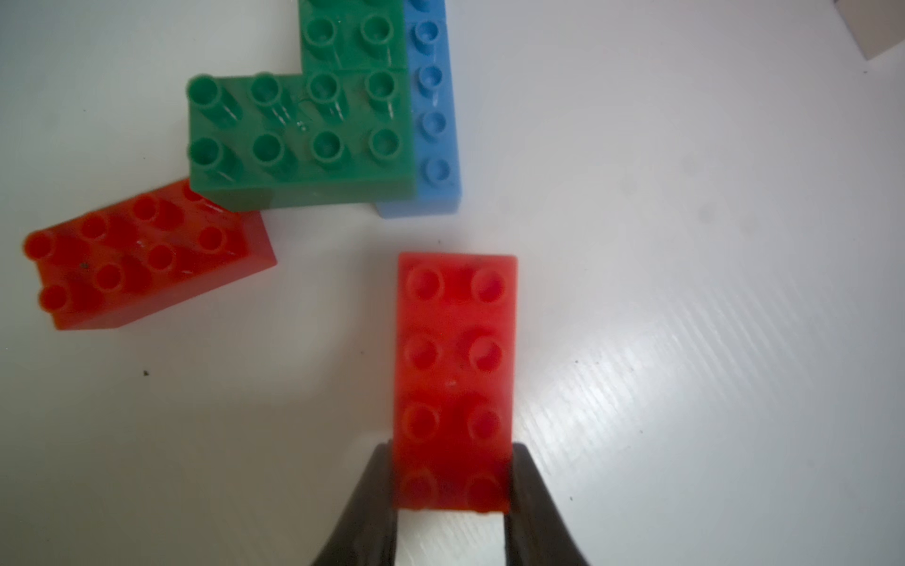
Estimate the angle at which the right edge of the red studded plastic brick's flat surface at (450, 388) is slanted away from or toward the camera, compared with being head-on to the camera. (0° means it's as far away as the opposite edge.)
Away from the camera by 1°
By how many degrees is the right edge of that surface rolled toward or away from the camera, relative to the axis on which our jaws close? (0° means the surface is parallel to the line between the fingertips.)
Away from the camera by 1°
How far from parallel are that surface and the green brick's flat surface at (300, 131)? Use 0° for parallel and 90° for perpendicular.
4°
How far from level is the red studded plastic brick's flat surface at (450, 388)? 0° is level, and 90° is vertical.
3°
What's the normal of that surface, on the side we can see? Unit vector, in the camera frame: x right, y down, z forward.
x=0.02, y=-0.07, z=-1.00
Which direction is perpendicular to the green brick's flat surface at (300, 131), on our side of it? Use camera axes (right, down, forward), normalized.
x=0.08, y=-0.03, z=-1.00
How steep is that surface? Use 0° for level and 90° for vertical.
3°
